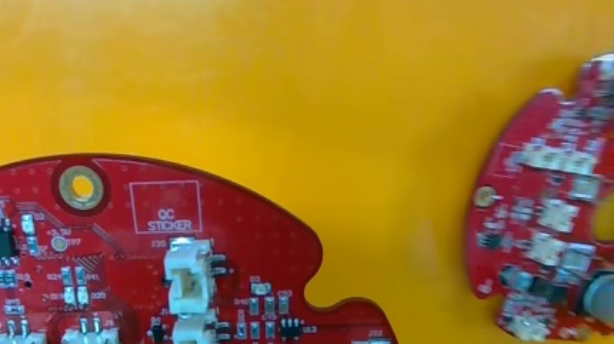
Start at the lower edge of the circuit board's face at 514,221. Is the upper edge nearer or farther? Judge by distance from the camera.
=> nearer
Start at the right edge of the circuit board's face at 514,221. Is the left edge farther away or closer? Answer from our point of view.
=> closer
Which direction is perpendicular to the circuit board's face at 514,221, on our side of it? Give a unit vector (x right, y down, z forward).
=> x=0.22, y=0.21, z=-0.95
